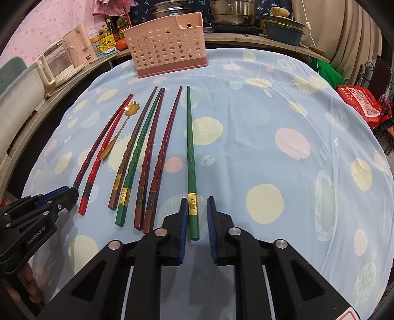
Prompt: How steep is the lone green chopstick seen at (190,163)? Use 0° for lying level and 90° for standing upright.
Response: 1°

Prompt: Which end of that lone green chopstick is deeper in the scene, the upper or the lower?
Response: upper

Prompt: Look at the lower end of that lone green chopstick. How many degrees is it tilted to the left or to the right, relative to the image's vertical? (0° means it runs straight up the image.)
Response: right by 2°

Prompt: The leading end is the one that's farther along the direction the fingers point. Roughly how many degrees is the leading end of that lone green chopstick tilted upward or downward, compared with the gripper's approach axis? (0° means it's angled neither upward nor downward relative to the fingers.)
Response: up by 40°

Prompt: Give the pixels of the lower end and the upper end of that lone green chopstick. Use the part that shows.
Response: (194,241) and (188,85)

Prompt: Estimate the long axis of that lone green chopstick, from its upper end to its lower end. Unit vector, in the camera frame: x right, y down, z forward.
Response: [0.06, 0.80, -0.60]

